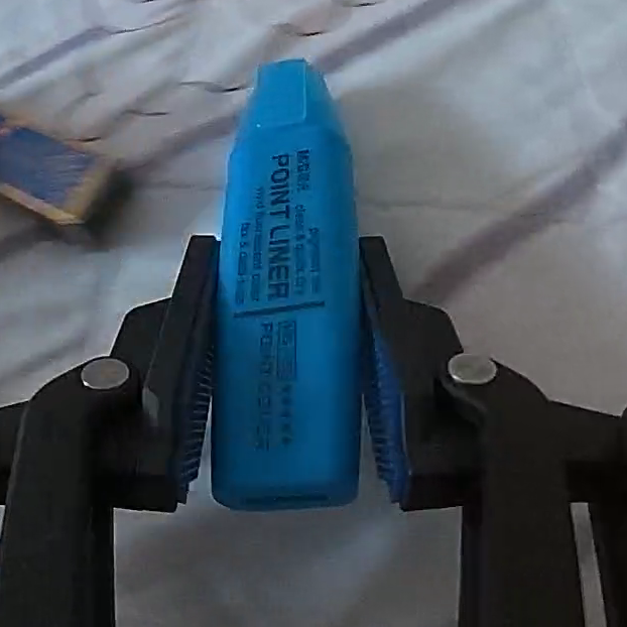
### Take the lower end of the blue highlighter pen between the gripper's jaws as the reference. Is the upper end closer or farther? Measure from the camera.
Farther

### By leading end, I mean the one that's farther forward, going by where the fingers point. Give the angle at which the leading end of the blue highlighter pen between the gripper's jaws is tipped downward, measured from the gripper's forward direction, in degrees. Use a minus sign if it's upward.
-30

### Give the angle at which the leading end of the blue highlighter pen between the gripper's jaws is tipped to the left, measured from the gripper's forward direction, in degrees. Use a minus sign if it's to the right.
-1

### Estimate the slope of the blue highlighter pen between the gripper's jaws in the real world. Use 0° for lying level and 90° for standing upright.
3°

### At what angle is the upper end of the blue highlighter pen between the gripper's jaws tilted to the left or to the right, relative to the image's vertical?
1° right

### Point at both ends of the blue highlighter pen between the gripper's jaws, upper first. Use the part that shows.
x=294, y=59 and x=288, y=510

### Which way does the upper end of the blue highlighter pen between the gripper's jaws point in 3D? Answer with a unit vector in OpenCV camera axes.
[-0.01, -0.90, 0.43]

